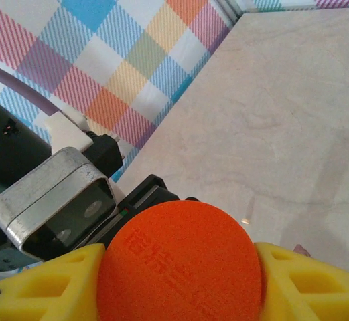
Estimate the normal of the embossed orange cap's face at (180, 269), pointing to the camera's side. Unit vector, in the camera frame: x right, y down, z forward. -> x=-0.02, y=-0.51, z=-0.86
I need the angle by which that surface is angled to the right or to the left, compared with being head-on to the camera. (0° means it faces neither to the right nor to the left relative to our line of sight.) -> 0 deg.
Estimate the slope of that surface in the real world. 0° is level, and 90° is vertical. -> 41 deg.
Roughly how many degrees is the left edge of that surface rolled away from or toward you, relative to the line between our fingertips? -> Away from me by 1 deg.
